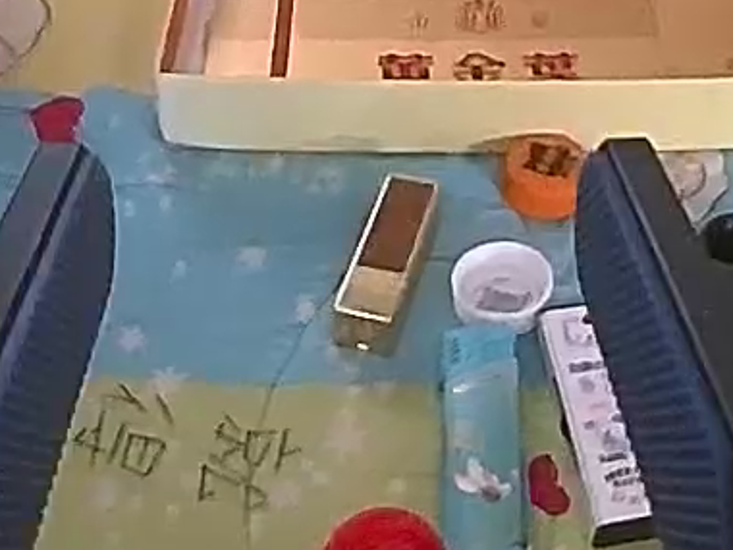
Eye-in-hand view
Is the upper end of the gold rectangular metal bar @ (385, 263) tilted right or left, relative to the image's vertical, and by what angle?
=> 21° right
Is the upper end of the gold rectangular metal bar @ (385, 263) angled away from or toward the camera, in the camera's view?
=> Away
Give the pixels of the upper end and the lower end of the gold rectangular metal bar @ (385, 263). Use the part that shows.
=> (417, 176) and (352, 349)
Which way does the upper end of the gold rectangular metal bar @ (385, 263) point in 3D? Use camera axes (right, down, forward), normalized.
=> [0.29, -0.76, 0.58]
